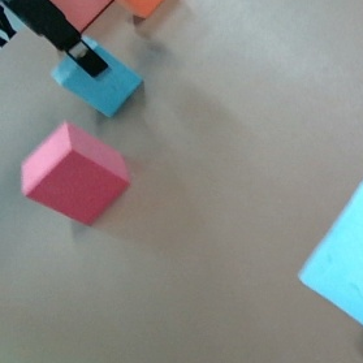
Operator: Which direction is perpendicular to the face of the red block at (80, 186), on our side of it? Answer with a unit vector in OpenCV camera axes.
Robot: (0.18, 0.48, -0.86)
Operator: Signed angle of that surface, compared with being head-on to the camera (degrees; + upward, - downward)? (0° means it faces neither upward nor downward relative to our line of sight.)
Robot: -29
